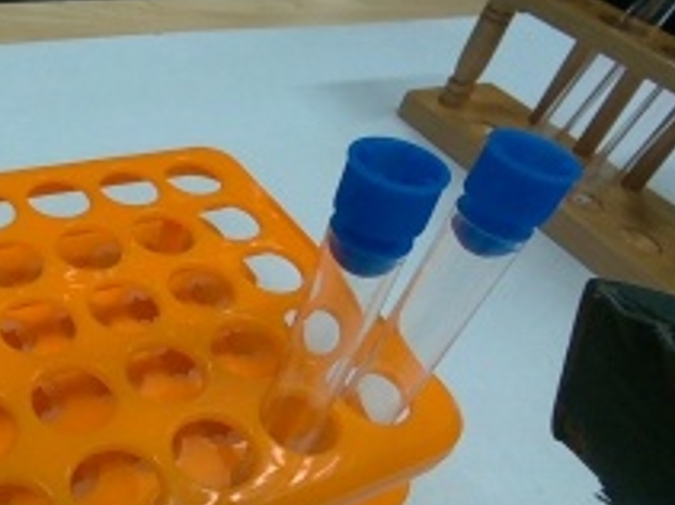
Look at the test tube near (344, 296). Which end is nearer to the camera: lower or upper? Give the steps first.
Ends: lower (278, 444); upper (411, 143)
Axis, upper to lower (right, down, forward): [-0.27, 0.70, 0.67]
Result: the upper end

